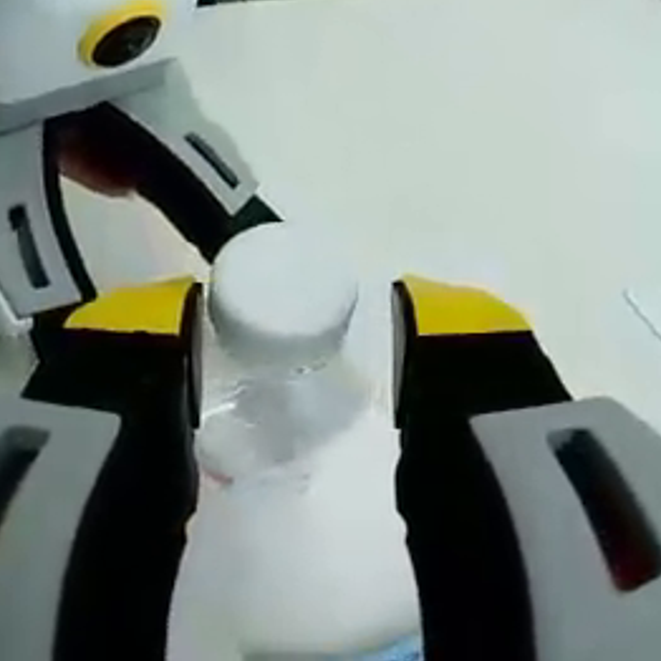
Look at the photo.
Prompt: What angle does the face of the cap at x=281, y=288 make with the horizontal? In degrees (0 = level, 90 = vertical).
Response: 5 deg.

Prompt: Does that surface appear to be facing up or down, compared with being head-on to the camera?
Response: Up.

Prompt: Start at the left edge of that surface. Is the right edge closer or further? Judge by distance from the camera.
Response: Further.

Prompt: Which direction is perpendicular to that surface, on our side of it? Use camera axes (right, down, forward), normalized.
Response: x=0.22, y=-0.41, z=-0.89

